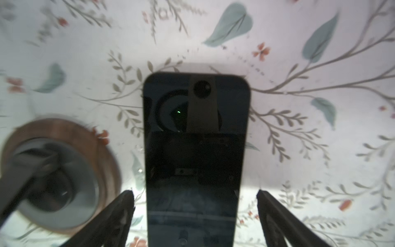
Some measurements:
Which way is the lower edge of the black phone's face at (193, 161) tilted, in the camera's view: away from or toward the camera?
Away

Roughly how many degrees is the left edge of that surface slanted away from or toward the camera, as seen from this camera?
3° away

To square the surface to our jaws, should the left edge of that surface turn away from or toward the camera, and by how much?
Turn it 3° toward the camera

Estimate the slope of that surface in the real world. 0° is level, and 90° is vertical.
1°

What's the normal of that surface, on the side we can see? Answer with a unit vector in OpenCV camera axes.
(-0.03, 0.23, -0.97)

